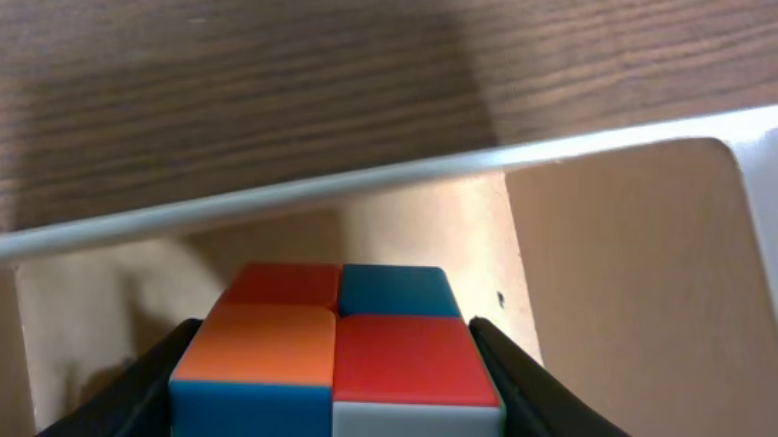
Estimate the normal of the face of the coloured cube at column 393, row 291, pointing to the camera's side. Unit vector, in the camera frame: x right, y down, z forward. x=0.10, y=-0.95, z=-0.28
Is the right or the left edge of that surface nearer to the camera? left
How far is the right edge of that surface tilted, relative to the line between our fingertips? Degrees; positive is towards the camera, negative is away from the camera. -3
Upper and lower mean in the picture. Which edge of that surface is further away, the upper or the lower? upper
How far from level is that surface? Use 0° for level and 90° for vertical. 71 deg
